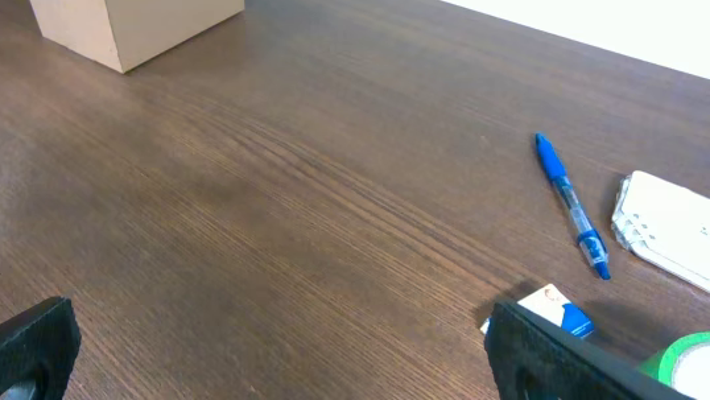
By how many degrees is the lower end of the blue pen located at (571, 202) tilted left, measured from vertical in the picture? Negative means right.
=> -26
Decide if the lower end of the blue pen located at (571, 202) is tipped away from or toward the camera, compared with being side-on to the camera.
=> toward the camera
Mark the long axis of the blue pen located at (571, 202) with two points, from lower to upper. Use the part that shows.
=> (609, 279) and (537, 133)
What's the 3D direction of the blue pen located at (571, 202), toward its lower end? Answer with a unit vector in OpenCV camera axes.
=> x=0.00, y=0.75, z=-0.67
